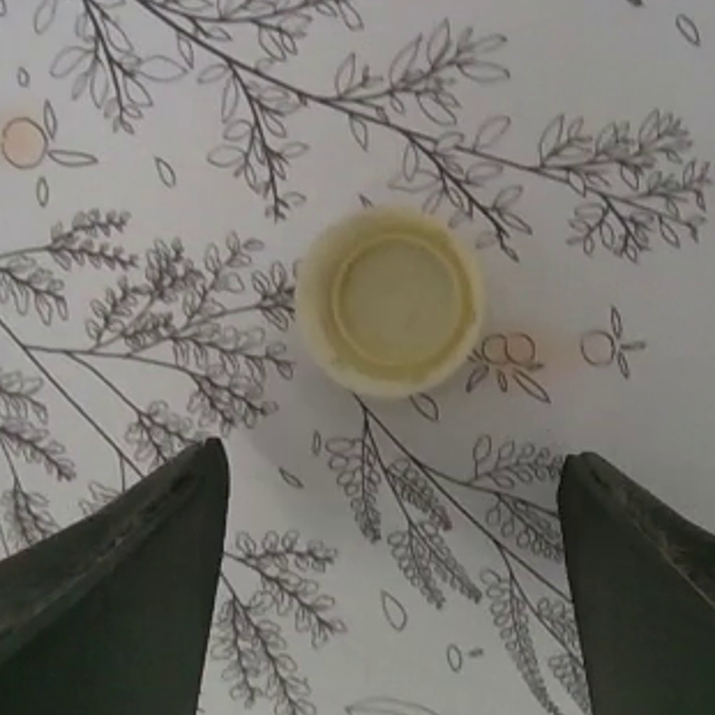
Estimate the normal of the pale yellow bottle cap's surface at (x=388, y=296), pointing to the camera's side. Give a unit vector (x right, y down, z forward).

[-0.21, 0.10, -0.97]

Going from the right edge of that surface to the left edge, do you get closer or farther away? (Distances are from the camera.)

farther away

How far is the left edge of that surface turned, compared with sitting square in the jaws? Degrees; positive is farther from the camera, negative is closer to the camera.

9

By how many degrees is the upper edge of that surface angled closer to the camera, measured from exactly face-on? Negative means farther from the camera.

2

